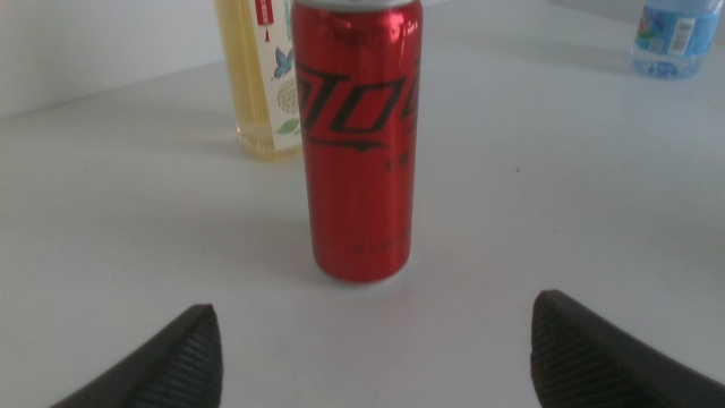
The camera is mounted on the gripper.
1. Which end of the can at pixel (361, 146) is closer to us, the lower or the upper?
upper
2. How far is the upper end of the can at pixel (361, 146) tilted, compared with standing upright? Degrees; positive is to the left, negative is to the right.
-1
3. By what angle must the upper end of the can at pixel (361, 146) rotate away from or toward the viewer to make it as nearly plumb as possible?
turn it 5° away from the viewer
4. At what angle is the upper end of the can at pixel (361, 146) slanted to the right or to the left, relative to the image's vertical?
1° right
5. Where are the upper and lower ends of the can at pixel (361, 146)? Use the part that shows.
(362, 0) and (359, 282)
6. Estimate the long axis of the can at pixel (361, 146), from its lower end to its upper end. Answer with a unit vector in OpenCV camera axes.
[0.01, -0.78, -0.63]
